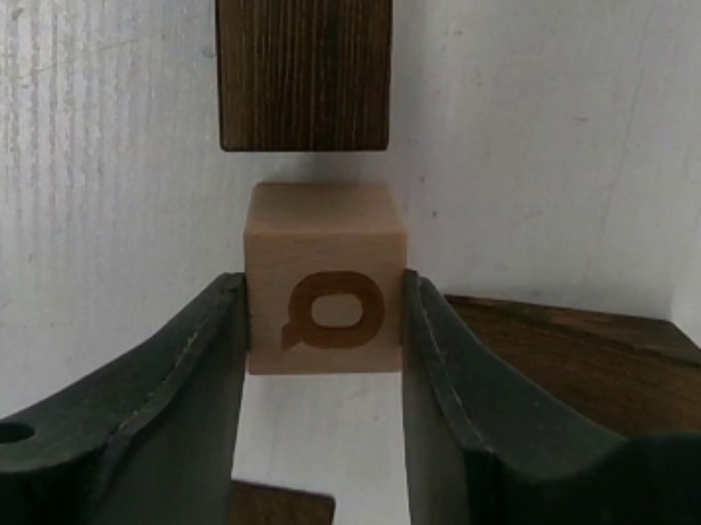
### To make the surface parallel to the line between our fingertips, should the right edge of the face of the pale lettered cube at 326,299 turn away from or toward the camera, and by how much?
Turn it toward the camera by 5°.

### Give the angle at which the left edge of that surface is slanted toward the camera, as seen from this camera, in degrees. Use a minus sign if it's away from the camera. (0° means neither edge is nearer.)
3

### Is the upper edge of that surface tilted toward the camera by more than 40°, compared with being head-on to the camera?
No.

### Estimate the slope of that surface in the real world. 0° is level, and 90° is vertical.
1°.

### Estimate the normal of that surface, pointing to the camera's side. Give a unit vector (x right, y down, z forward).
(0.08, 0.36, -0.93)

